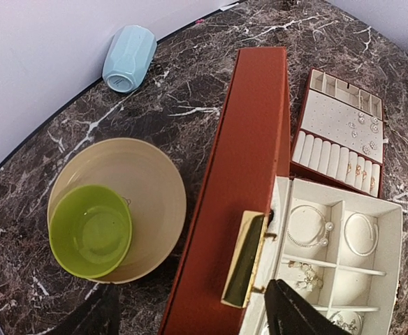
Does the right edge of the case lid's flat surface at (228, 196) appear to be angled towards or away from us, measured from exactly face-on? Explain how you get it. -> Normal (right, down, forward): (-0.26, -0.45, -0.85)
Result: Towards us.
